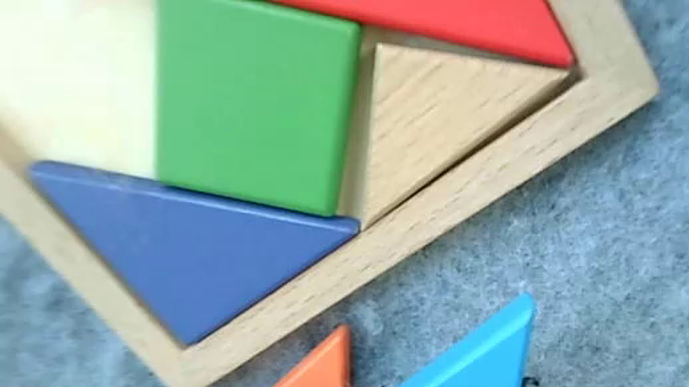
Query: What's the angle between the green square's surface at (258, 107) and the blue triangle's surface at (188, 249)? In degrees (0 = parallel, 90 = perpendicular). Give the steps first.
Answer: Normal (right, down, forward): (-0.17, 0.21, -0.96)
Other normal: (-0.17, 0.23, -0.96)
Result: 1 degree
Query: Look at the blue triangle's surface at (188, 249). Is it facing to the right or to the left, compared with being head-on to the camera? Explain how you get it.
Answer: Normal (right, down, forward): (-0.17, 0.23, -0.96)
Result: left
